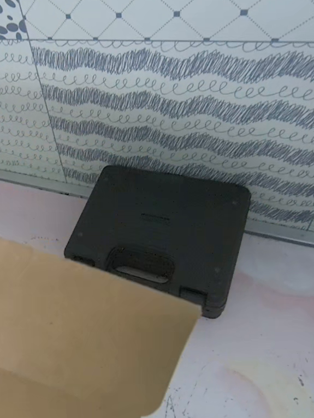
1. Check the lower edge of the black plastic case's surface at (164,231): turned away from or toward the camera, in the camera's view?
toward the camera
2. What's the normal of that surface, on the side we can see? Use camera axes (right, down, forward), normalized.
x=-0.01, y=-0.64, z=-0.77
